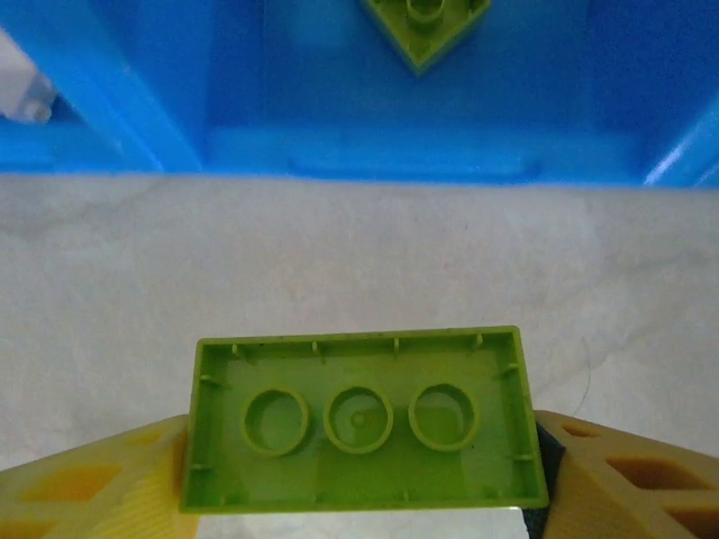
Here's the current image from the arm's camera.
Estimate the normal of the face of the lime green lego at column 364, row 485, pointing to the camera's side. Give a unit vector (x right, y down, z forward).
[-0.04, -0.29, -0.96]
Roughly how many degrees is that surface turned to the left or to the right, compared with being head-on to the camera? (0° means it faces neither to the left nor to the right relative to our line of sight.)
2° to the left
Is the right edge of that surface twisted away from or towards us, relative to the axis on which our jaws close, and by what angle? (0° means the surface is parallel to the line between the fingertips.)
2° towards us
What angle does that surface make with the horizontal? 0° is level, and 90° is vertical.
28°
